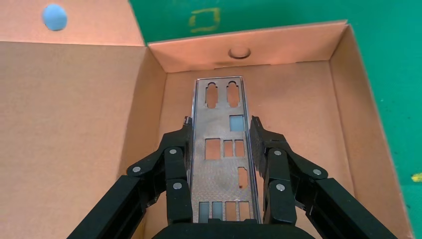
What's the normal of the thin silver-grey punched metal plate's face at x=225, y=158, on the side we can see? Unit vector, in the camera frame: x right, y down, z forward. [-0.06, -0.60, -0.80]
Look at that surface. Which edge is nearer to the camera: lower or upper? the lower edge
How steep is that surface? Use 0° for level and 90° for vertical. 14 deg
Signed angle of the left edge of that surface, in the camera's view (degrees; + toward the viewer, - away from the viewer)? 0
